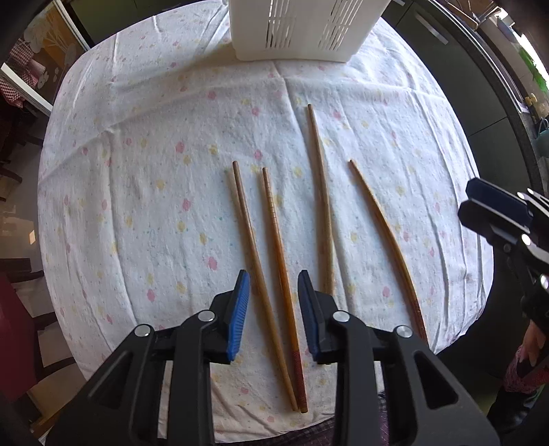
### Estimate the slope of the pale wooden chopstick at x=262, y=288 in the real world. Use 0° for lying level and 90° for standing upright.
0 degrees

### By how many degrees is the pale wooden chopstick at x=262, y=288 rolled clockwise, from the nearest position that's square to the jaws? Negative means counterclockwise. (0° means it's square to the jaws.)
-14

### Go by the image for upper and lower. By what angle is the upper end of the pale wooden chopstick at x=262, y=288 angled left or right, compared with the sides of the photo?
left by 14 degrees

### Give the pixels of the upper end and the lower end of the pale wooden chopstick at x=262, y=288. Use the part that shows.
x=234, y=161 and x=296, y=411

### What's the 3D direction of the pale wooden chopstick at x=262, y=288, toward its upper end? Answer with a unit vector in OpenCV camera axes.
[-0.22, -0.97, 0.06]

